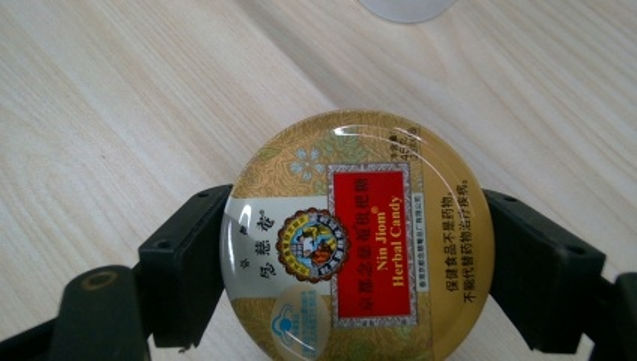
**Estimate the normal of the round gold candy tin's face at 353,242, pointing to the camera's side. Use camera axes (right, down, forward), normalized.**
(0.03, -0.11, -0.99)

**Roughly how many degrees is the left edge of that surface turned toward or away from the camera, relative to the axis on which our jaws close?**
Toward the camera by 1 degree.

